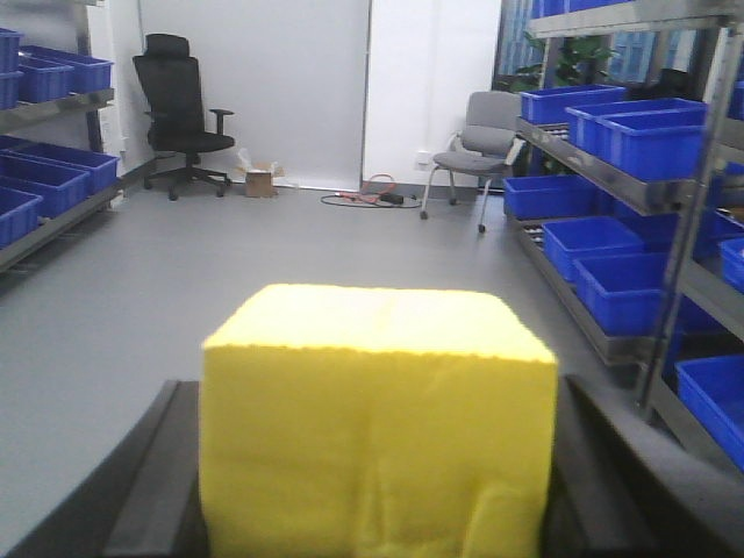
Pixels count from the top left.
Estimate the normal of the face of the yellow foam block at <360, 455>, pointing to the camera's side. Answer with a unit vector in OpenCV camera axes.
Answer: (-0.03, 0.23, -0.97)
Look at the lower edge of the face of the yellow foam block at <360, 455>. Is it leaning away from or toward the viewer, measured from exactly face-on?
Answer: away from the viewer
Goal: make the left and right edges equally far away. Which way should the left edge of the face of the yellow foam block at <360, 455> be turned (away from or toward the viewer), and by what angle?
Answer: turn it toward the viewer by 3°
